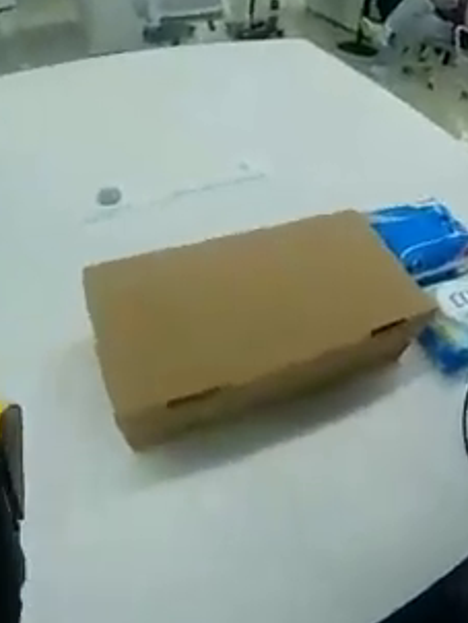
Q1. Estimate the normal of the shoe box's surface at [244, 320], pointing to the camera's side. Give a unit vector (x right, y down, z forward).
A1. (0.06, -0.58, -0.81)

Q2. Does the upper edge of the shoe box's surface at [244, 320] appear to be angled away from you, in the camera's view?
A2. yes

